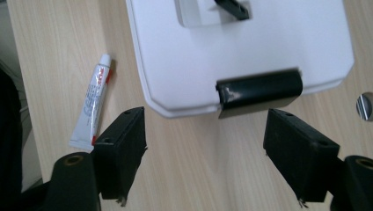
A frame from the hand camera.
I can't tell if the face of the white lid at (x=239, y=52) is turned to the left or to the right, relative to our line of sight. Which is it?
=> right
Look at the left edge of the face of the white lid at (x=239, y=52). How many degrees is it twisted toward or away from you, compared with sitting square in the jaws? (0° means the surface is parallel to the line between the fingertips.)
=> toward by 5°
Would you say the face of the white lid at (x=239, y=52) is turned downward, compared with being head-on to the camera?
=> no
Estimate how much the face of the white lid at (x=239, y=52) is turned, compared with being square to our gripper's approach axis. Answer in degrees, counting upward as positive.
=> 22
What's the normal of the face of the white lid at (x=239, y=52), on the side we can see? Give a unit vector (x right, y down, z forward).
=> (0.10, -0.07, -0.99)
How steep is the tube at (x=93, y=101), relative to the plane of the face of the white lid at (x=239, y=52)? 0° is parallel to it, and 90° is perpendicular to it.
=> 6°
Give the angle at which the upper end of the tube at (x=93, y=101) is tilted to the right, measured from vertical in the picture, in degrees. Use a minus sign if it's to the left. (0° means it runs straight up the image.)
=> 16
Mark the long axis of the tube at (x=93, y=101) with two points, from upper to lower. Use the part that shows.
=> (x=107, y=54) and (x=79, y=150)
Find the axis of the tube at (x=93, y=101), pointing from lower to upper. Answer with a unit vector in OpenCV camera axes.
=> (0.28, -0.96, -0.01)
